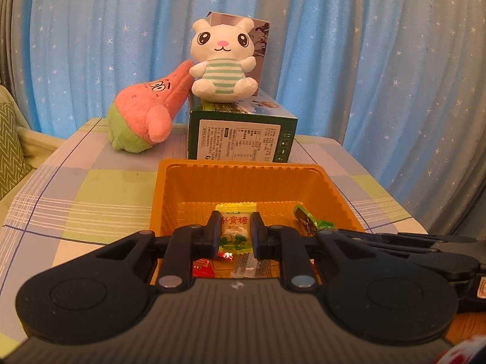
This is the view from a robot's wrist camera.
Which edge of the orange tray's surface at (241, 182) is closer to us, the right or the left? left
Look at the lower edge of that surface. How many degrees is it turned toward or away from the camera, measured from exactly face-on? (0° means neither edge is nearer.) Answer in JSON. {"direction": "away", "degrees": 28}
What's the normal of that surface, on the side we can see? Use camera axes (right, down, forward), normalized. x=0.22, y=0.45, z=-0.87
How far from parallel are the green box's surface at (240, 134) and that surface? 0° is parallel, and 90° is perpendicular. 6 deg
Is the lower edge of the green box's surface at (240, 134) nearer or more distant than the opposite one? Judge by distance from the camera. more distant
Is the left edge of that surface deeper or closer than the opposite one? closer
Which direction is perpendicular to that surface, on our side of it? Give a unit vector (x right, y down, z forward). x=0.23, y=0.55, z=-0.81
